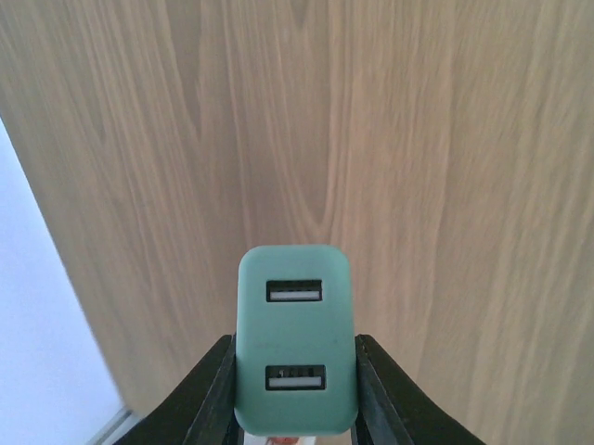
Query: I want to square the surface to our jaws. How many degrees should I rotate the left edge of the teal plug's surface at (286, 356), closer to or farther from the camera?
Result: 0 degrees
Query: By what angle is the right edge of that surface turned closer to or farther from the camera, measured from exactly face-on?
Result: 2 degrees closer
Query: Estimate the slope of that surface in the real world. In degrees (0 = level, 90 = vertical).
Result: 49 degrees
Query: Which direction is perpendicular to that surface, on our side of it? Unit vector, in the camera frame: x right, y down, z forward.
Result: x=-0.01, y=-0.28, z=-0.96
